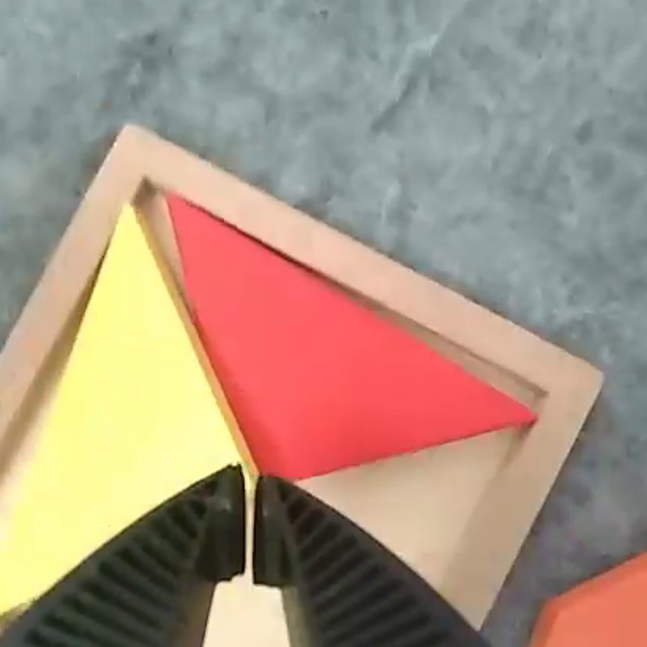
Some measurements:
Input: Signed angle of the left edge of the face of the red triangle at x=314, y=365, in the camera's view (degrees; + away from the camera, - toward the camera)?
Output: -4
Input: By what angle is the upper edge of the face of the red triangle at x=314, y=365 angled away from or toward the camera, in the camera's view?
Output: 3° away from the camera
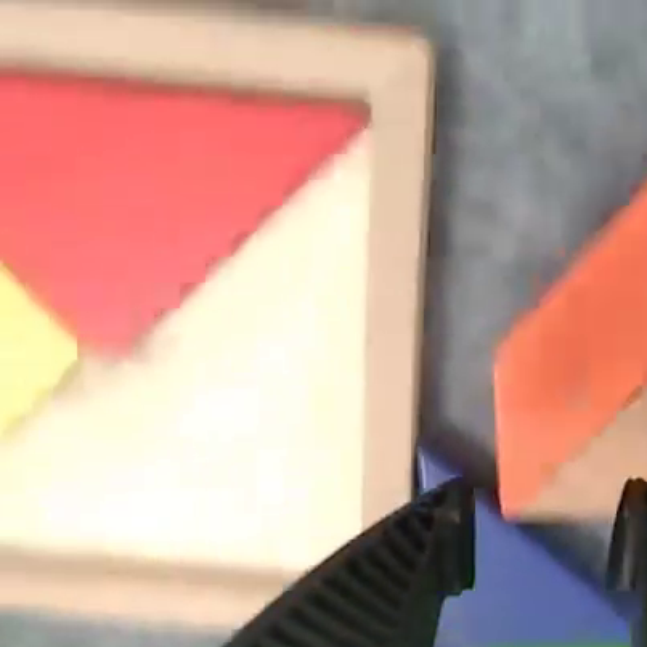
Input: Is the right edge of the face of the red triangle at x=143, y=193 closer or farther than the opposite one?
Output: closer
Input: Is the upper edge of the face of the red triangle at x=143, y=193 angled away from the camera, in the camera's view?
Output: no
